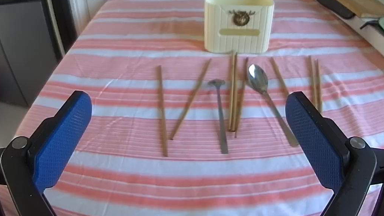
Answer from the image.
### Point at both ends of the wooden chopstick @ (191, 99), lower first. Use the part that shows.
(170, 139) and (210, 58)

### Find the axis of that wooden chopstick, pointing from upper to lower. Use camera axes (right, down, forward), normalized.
x=-0.32, y=0.69, z=-0.65

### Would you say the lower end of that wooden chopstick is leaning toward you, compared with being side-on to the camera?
Yes

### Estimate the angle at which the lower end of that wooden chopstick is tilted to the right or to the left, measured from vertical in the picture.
Left by 26°

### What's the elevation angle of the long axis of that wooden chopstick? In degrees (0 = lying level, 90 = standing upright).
0°

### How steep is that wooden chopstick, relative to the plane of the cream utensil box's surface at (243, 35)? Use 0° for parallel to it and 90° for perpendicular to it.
76°

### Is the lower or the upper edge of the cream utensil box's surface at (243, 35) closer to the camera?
Upper

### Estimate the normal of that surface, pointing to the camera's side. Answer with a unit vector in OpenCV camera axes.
x=-0.08, y=0.72, z=-0.69

